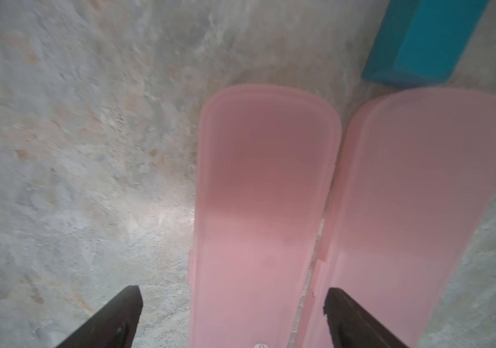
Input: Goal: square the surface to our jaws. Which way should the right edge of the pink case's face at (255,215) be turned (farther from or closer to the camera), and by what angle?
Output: turn it 3° farther from the camera
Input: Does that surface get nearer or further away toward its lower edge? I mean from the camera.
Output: further away
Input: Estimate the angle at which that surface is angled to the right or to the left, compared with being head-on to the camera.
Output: 3° to the right
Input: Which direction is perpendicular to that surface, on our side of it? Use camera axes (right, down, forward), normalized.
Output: [0.01, 0.24, -0.97]
